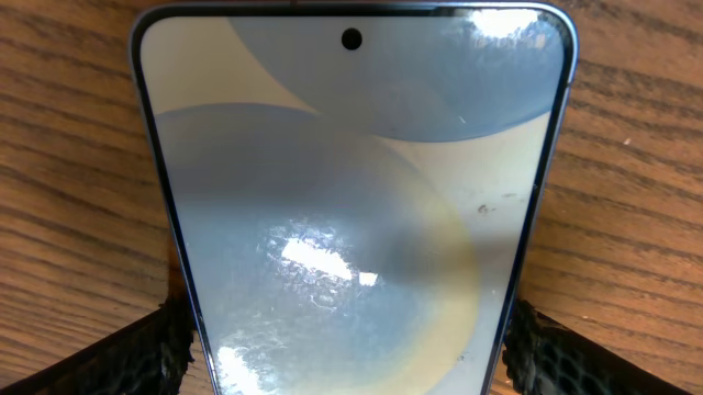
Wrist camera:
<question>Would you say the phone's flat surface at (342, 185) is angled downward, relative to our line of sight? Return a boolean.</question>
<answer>True</answer>
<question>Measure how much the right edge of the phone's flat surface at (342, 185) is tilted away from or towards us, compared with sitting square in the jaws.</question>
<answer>0°</answer>
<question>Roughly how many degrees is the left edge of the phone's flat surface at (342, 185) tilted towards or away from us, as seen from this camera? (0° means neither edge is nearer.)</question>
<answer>Away by 2°</answer>
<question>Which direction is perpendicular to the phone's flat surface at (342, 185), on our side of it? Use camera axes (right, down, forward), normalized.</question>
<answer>(0.00, 0.41, -0.91)</answer>
